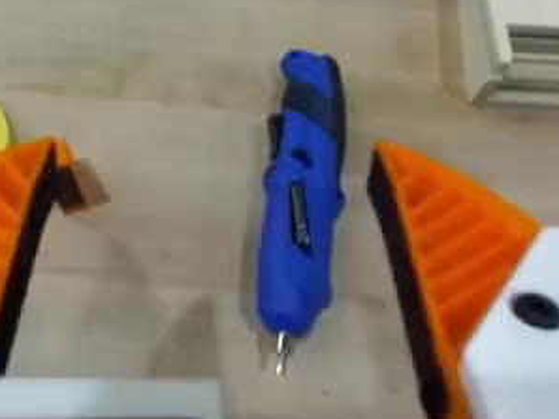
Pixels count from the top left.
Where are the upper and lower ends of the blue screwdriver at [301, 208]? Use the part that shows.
[314, 52] and [286, 374]
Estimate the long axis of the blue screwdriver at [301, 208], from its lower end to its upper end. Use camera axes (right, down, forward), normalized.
(0.10, -0.94, 0.33)
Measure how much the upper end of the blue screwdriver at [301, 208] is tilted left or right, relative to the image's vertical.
5° right
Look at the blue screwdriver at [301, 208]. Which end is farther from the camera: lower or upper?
upper
